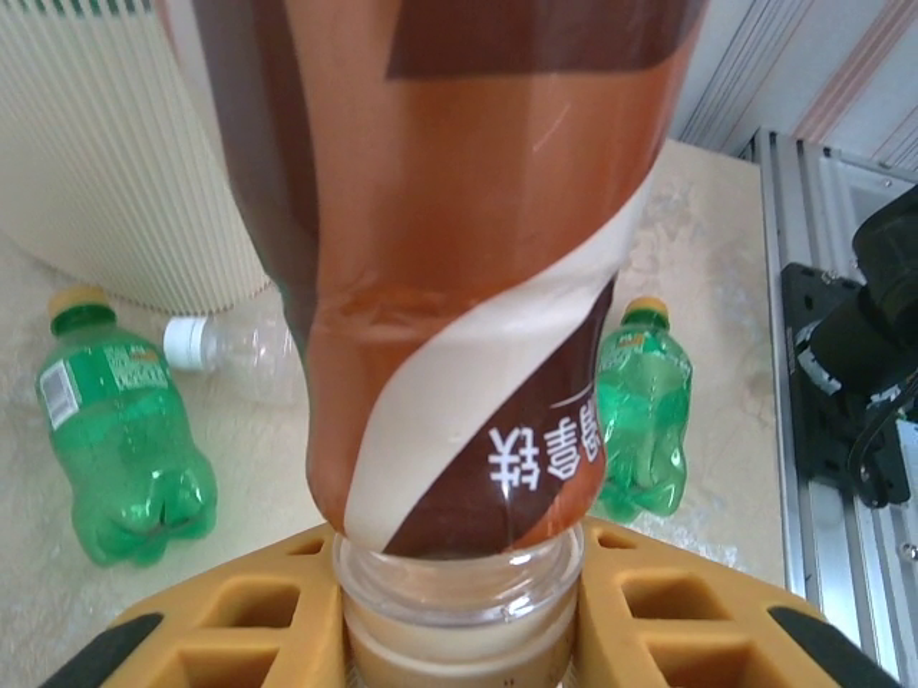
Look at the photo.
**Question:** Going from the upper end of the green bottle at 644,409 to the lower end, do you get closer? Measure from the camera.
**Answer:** Yes.

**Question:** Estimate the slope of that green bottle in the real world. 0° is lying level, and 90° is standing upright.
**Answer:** 0 deg.

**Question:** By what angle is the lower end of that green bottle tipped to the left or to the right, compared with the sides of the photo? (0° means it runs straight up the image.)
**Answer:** Right by 1 deg.

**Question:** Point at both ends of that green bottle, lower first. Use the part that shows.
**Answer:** 645,526 and 642,297

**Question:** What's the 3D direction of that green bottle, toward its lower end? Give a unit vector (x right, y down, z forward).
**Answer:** (-0.18, 0.79, -0.58)

